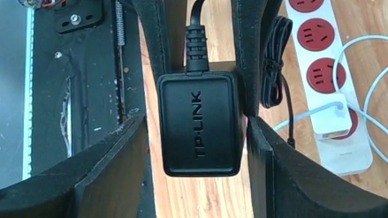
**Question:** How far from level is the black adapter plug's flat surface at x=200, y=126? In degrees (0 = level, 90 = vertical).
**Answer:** 25 degrees

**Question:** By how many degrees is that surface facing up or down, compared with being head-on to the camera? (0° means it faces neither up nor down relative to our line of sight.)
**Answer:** 11 degrees down

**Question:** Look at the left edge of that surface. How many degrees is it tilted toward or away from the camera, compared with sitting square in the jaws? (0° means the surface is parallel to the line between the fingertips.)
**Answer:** 2 degrees away from the camera

